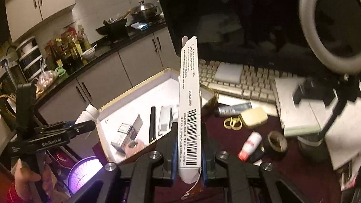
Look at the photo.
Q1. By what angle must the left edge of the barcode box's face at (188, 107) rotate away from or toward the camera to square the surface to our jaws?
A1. turn it toward the camera by 31°

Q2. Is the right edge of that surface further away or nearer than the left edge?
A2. nearer

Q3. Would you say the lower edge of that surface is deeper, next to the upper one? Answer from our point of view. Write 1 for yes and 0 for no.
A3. 0

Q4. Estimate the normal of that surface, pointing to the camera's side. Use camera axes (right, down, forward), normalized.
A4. x=-0.56, y=-0.38, z=-0.74

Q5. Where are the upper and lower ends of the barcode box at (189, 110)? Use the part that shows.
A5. (190, 36) and (188, 183)

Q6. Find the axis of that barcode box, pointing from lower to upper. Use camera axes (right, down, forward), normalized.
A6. x=0.04, y=-0.90, z=0.44

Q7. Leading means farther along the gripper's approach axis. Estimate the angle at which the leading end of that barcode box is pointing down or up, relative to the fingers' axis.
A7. up by 44°

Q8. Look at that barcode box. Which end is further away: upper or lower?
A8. upper

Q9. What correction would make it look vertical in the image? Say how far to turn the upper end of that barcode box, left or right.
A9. turn it left by 1°

